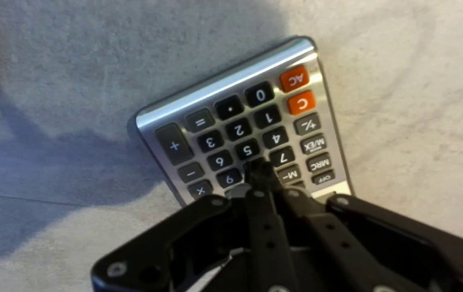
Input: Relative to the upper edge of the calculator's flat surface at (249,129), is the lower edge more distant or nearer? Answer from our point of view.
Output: More distant.
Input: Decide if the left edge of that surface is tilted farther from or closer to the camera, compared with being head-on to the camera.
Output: Closer to the camera.
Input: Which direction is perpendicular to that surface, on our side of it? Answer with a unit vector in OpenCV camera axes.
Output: x=0.14, y=0.48, z=-0.87
